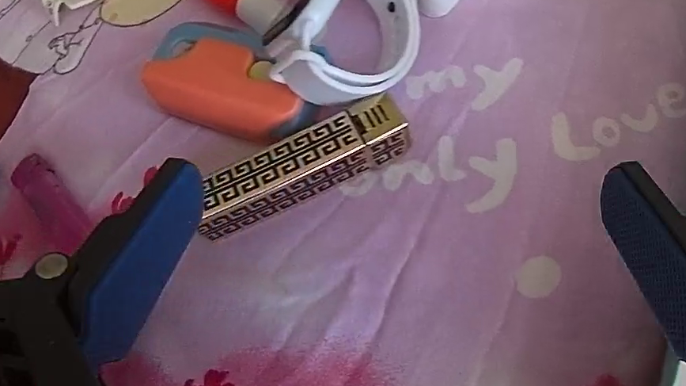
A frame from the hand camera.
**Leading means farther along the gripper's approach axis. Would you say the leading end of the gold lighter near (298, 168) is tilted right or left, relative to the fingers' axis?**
right

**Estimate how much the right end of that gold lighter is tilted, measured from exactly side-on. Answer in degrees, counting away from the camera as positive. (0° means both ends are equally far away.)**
-4

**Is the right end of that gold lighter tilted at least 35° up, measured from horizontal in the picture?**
no

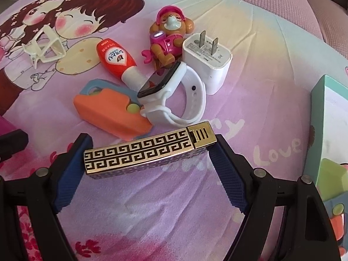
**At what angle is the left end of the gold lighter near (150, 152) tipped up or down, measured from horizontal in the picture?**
down by 15°

